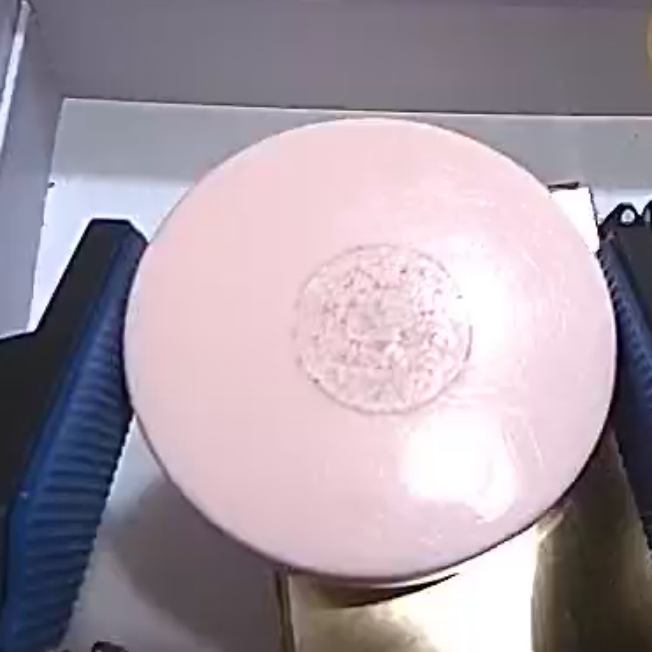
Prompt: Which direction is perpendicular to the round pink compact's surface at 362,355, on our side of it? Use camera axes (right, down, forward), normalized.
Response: x=0.01, y=-0.27, z=-0.96

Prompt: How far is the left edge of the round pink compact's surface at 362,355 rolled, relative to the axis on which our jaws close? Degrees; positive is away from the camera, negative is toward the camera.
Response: -1

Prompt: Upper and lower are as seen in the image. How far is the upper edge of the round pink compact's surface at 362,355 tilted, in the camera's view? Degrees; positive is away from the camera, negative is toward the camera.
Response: 14

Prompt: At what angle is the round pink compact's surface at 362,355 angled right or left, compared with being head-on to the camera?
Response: 2° right

